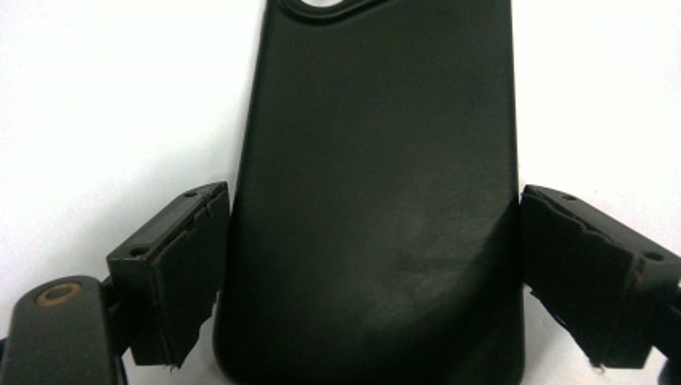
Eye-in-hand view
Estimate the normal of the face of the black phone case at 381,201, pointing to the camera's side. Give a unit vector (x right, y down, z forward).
x=-0.03, y=-0.25, z=-0.97
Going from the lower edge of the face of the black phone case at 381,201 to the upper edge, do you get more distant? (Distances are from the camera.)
yes
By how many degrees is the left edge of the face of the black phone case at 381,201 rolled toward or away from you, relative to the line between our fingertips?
2° away
